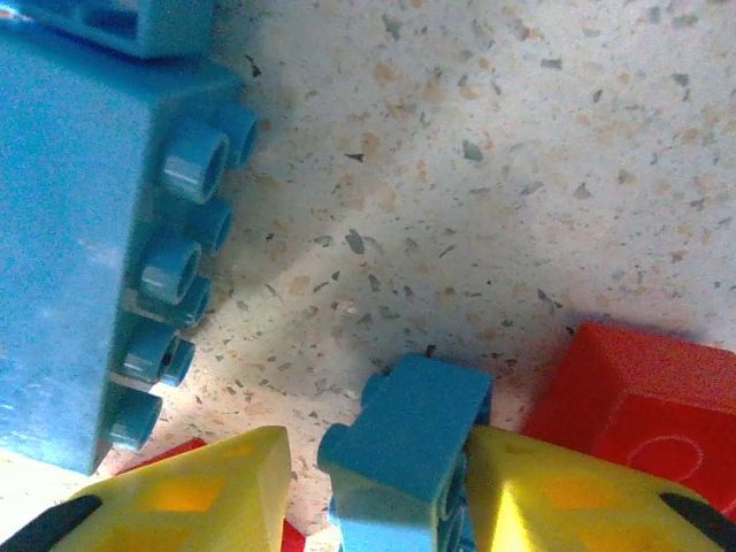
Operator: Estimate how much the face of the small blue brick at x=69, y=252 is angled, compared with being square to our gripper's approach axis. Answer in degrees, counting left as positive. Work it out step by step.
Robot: Normal (right, down, forward): (-0.04, 0.45, -0.89)
Fingers: (0.01, -0.43, 0.90)
Result: 2
